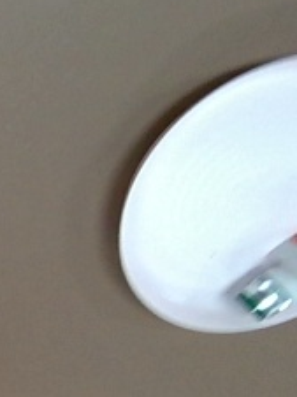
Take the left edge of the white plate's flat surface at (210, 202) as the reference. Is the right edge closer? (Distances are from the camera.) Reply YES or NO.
NO
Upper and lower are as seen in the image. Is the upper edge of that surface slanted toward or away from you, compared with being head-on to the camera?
Toward
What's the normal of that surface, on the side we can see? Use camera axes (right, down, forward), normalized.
x=0.45, y=0.32, z=-0.83
